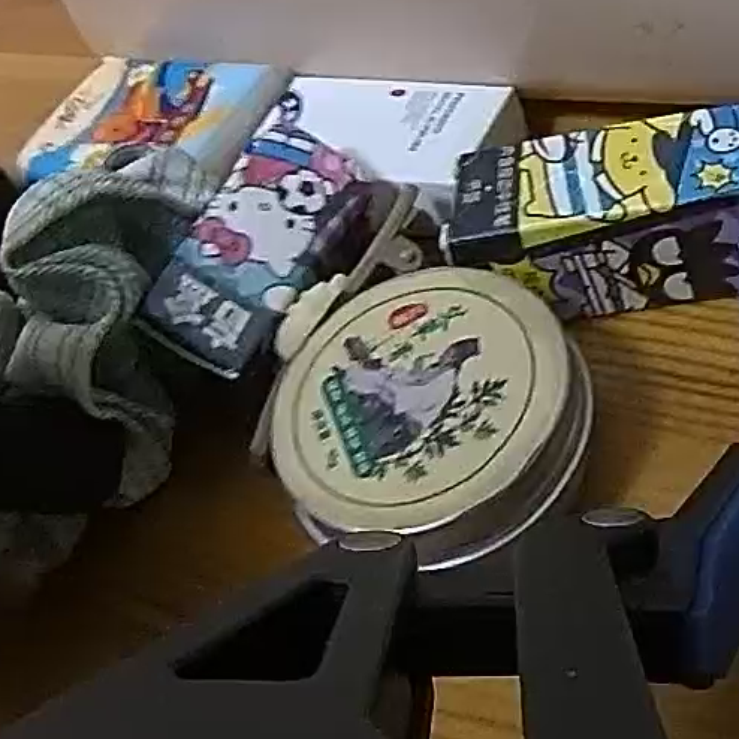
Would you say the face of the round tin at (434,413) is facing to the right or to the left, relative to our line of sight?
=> left
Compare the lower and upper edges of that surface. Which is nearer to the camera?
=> lower
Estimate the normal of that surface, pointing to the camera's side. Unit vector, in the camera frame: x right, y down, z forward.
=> (-0.40, -0.59, -0.70)
